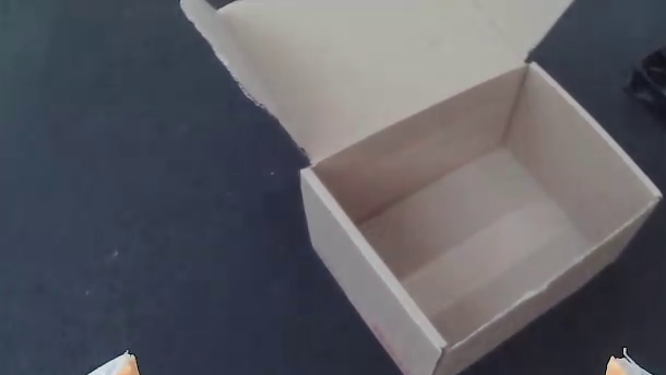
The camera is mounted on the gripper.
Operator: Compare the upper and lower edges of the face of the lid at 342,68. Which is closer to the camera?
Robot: Lower
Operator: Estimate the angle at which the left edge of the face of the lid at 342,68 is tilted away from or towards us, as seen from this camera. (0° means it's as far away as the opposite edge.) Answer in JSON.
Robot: {"direction": "towards", "degrees": 10}
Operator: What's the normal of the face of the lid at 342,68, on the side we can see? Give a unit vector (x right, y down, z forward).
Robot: x=0.13, y=-0.36, z=-0.93
